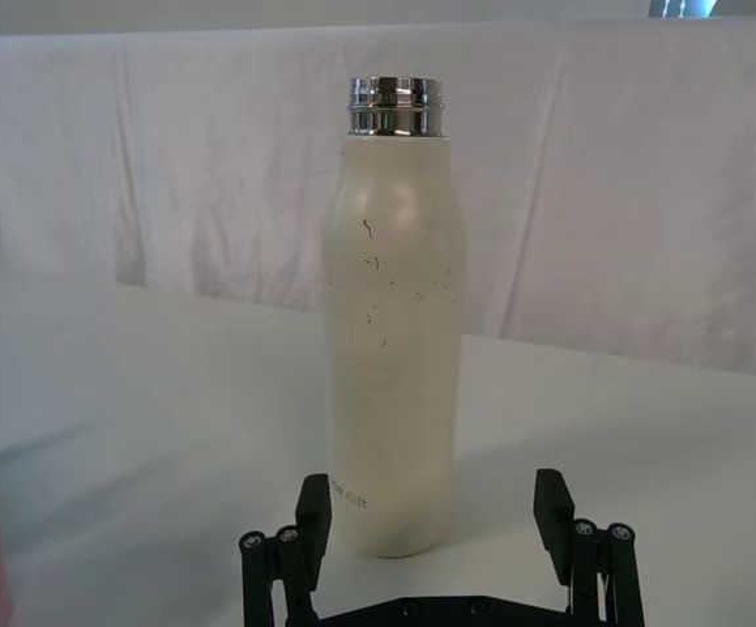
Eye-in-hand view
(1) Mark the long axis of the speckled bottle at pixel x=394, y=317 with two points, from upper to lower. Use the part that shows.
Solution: x=394, y=77 and x=395, y=555
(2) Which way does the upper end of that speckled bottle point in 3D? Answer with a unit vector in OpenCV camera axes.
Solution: [-0.01, -0.96, -0.29]
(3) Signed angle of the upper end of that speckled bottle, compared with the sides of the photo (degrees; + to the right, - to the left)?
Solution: 0
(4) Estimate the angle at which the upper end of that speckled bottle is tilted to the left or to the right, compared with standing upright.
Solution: 1° to the left
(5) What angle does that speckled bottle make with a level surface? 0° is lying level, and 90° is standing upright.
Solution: 87°
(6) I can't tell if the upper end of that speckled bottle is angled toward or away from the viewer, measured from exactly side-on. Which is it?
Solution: Toward the viewer
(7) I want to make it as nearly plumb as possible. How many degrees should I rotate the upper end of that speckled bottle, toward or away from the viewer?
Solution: Turn it 3° toward the viewer
